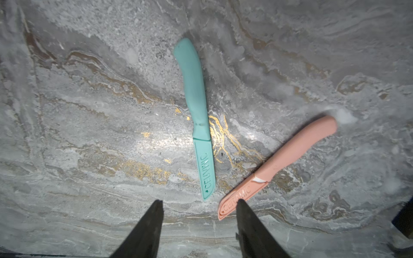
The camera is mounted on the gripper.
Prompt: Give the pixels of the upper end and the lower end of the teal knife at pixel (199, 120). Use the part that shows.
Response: (186, 37) and (211, 198)

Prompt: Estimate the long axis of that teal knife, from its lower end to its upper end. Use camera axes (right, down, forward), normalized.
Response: x=-0.12, y=-0.88, z=-0.46

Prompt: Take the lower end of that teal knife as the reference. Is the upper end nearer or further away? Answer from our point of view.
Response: nearer

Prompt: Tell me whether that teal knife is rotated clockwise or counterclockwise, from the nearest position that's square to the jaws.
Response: counterclockwise

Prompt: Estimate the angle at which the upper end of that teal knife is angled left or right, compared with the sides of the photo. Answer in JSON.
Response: {"direction": "left", "degrees": 9}

